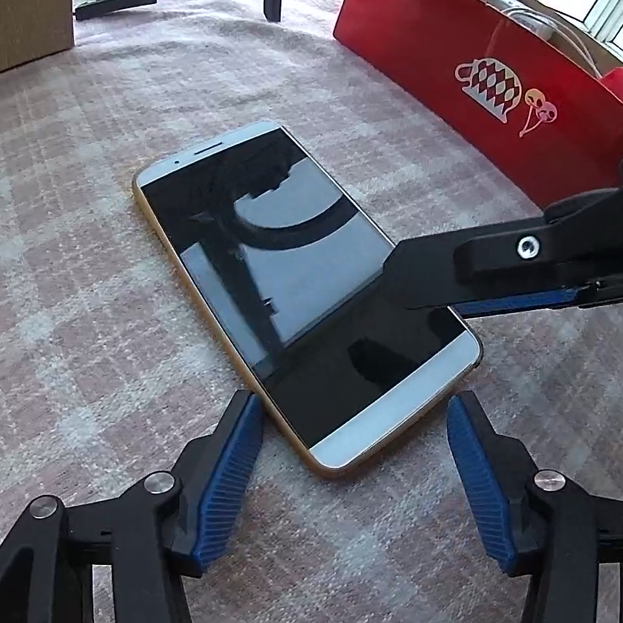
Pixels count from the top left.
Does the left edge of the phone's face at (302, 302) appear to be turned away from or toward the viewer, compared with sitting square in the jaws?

toward

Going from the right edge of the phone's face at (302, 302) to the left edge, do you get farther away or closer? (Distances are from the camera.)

closer

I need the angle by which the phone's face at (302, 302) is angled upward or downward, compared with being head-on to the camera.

up by 28 degrees

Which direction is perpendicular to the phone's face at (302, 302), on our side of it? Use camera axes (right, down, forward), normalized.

(0.17, -0.45, -0.88)

